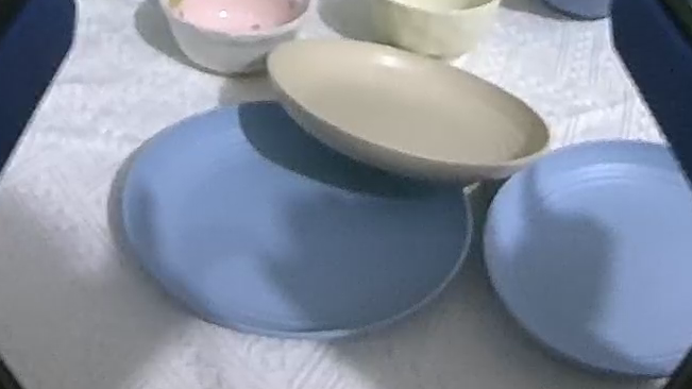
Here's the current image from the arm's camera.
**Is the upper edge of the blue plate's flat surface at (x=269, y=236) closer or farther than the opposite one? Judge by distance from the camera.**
farther

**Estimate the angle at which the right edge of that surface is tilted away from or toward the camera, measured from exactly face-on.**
away by 3°

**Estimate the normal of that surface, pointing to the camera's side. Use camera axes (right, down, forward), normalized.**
[0.10, -0.69, -0.71]

